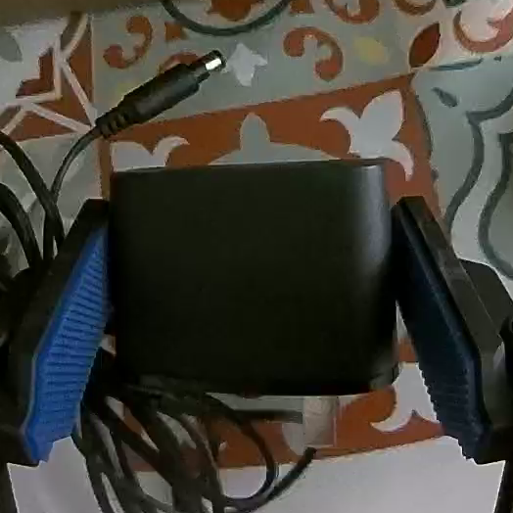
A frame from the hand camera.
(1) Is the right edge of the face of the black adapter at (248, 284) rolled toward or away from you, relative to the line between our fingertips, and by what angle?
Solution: toward me by 8 deg
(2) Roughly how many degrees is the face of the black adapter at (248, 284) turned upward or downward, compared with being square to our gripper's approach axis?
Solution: upward by 29 deg
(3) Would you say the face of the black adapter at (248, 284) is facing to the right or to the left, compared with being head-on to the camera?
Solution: to the left
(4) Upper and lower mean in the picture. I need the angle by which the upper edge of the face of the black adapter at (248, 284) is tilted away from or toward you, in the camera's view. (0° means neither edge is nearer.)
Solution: toward me by 7 deg
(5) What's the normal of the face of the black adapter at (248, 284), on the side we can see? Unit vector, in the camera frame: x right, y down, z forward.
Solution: (-0.12, 0.08, -0.99)
